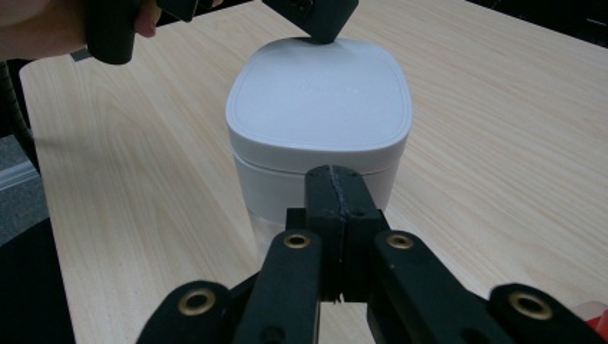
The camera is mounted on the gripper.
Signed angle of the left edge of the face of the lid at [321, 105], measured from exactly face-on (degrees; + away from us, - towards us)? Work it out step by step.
Normal (right, down, forward): x=0.01, y=-0.63, z=-0.78
Result: -4
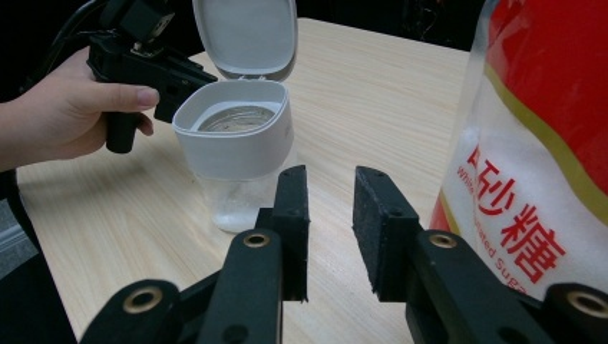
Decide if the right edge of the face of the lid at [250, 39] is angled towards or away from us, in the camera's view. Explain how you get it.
Normal (right, down, forward): x=-0.23, y=0.54, z=-0.81
Result: Towards.
